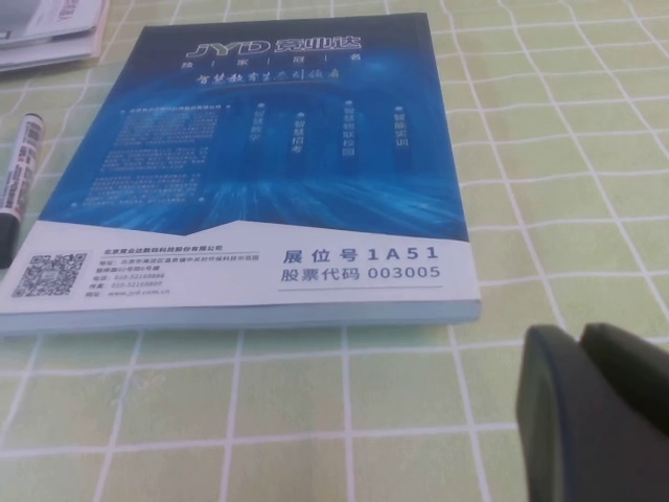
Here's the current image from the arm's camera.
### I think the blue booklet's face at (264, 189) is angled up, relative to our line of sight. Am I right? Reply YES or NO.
YES

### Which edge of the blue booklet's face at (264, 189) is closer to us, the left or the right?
the right edge

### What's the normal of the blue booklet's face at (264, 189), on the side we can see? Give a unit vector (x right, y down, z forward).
x=-0.09, y=-0.72, z=-0.69

